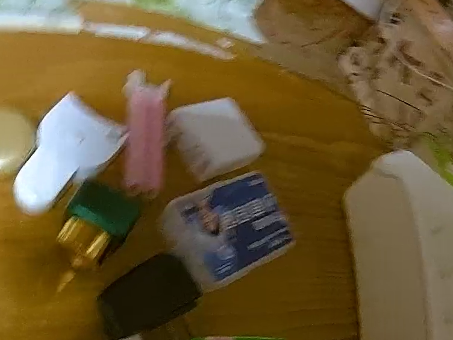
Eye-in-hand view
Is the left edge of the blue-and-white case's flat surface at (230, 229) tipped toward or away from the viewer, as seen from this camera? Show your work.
Normal (right, down, forward): (0.51, -0.47, -0.72)
Result: toward
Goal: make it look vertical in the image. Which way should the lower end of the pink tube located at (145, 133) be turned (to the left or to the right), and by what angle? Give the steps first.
Ends: lower (143, 195); upper (145, 72)
Result: turn it 1° right
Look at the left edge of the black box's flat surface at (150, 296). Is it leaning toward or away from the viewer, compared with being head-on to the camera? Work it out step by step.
Normal (right, down, forward): (0.43, -0.53, -0.73)
Result: toward
